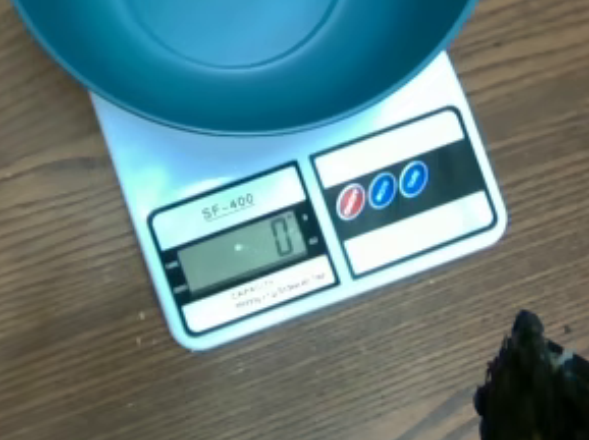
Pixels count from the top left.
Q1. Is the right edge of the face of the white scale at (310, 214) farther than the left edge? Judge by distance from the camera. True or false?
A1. True.

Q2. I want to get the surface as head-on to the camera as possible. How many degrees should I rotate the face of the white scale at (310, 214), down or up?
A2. Turn it up by 4 degrees.

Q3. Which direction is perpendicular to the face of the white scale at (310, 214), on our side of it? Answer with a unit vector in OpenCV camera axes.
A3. x=0.18, y=0.07, z=-0.98

